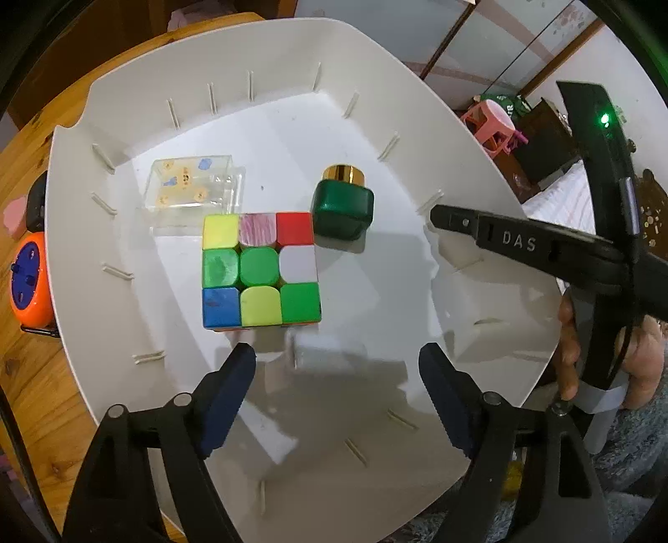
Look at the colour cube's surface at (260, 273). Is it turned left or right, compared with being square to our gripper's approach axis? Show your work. Normal (right, down, forward): [0.25, -0.25, -0.93]
Fingers: [-0.01, -0.23, 0.97]
Result: right
